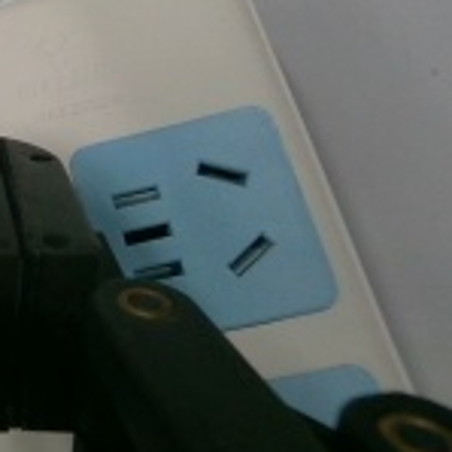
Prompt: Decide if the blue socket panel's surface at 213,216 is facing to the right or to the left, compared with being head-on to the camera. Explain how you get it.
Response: Normal (right, down, forward): (0.19, -0.21, -0.96)
Result: To the right

